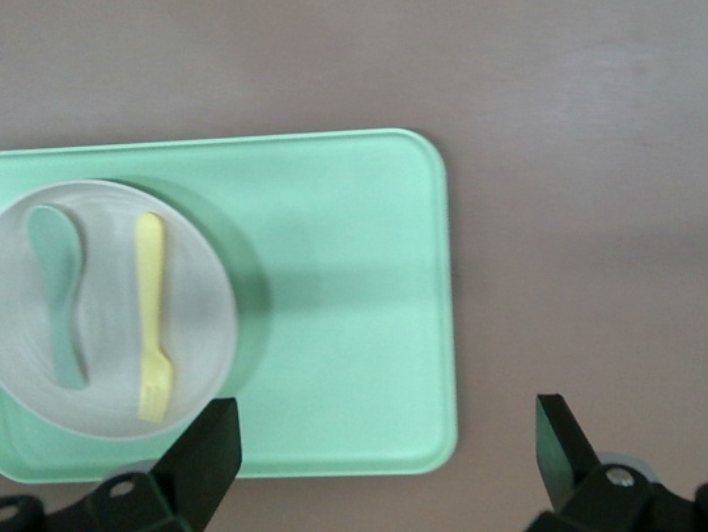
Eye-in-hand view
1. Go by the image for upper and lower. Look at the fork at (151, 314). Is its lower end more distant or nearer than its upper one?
more distant
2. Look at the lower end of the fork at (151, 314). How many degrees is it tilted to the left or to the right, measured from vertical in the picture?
3 degrees right
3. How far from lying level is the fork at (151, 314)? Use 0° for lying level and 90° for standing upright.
1 degree
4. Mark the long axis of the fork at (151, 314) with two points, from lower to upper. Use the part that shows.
(156, 422) and (147, 212)
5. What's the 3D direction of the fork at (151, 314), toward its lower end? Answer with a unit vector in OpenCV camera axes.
(-0.03, 0.96, 0.29)
